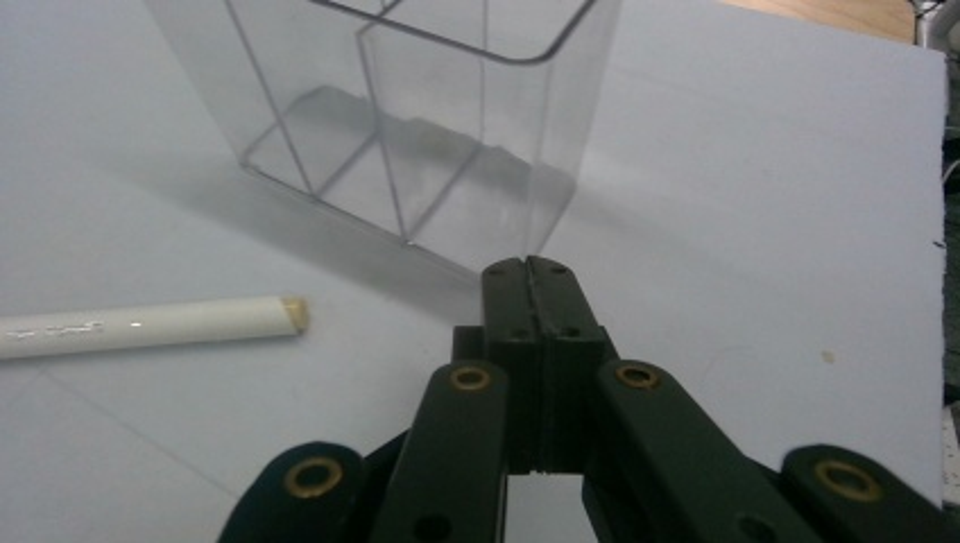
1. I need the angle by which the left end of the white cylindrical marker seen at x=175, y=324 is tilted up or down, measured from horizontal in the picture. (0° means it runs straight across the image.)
5 degrees down
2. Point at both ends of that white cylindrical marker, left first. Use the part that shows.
x=0, y=338 and x=307, y=314
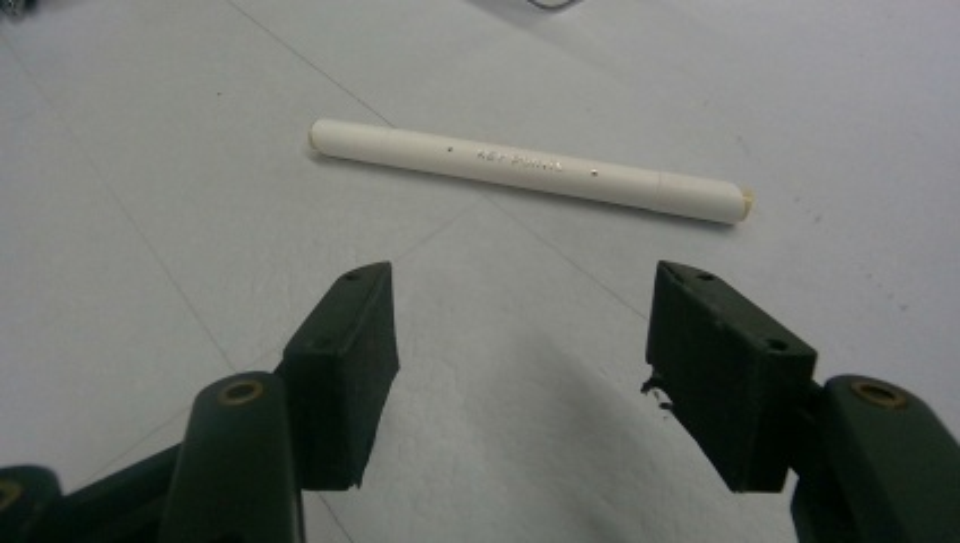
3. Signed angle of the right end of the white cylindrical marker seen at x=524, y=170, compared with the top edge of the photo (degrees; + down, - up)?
9
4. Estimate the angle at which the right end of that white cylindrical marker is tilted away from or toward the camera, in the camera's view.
7 degrees toward
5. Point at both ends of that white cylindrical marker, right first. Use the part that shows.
x=750, y=207 and x=308, y=135
